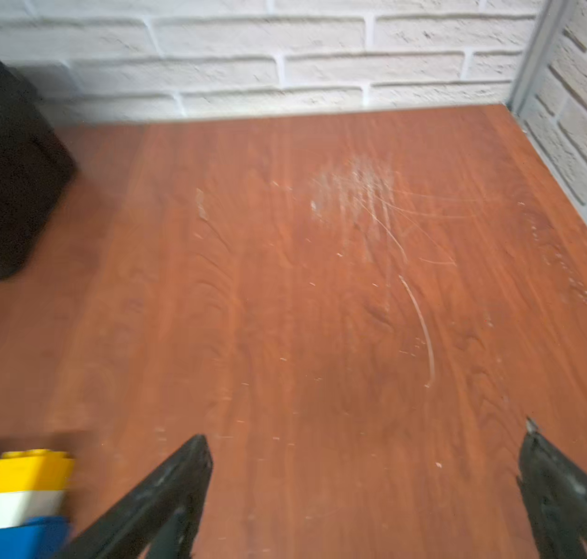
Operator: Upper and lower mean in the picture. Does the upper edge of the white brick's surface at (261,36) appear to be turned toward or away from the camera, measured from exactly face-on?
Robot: Toward.
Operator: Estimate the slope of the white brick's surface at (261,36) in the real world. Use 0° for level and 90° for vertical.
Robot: 86°.
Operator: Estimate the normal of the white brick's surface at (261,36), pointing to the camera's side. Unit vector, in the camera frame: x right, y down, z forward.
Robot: x=0.00, y=0.77, z=-0.64
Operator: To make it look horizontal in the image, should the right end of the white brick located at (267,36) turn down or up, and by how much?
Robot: Turn it down by 2°.
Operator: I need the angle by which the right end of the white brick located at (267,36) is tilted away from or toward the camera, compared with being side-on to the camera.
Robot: Toward by 7°.
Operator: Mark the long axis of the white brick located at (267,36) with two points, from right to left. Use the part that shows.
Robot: (364,33) and (157,40)
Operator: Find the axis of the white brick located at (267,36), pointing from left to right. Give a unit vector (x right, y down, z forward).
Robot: x=0.99, y=-0.11, z=-0.13
